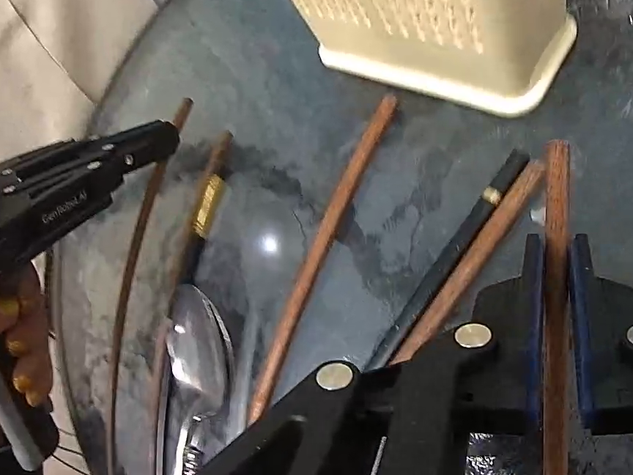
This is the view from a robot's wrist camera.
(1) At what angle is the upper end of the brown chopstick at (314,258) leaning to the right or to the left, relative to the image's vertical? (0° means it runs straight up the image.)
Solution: 23 deg to the right
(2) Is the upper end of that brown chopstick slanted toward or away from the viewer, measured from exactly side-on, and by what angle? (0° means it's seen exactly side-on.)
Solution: 6 deg away from the viewer
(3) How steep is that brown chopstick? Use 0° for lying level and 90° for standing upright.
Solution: 1 deg
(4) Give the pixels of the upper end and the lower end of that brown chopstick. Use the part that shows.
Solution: (394,96) and (254,425)
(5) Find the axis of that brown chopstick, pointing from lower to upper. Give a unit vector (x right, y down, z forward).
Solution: [0.44, -0.89, 0.13]
